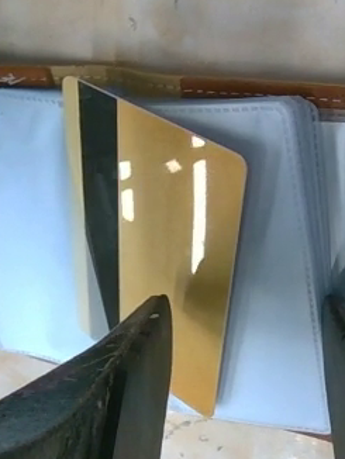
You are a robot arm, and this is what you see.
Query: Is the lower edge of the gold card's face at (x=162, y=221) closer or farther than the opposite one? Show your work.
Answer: Normal (right, down, forward): x=-0.55, y=0.41, z=-0.73
Result: Farther.
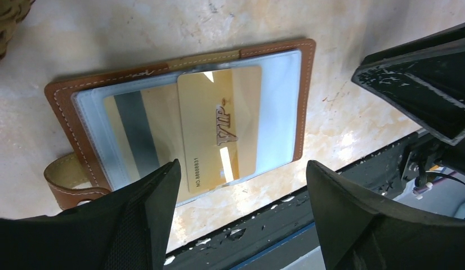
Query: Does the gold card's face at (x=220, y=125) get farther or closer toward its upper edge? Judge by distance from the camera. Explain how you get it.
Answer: Normal (right, down, forward): x=0.44, y=0.44, z=-0.78
Result: Closer.
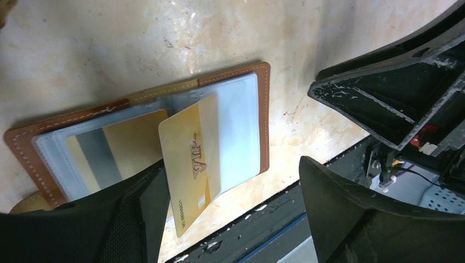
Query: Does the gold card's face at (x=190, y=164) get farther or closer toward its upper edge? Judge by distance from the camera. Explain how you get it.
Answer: Normal (right, down, forward): x=0.87, y=0.19, z=-0.46
Result: Closer.
